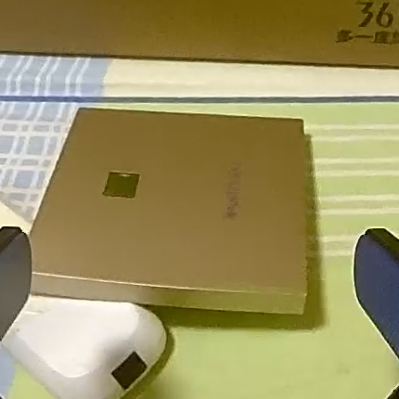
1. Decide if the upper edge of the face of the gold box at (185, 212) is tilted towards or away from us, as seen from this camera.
Away from us
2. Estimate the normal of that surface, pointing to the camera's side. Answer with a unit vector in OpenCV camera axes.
(-0.02, -0.68, -0.73)
